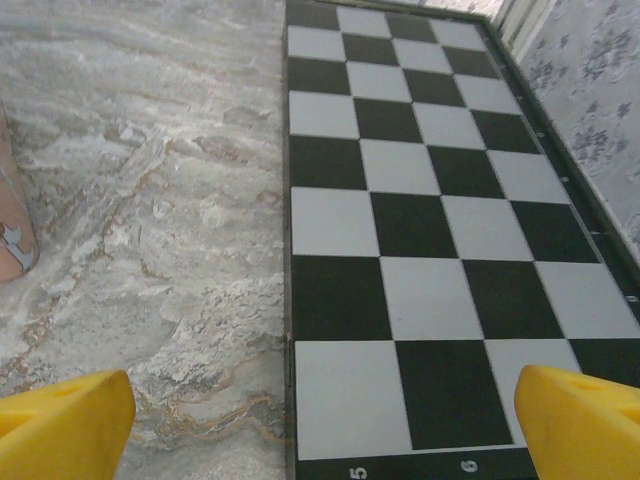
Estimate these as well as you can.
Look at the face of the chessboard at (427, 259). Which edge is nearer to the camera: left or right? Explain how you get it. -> Normal (right, down, forward): x=0.15, y=-0.57, z=-0.81
Result: the left edge
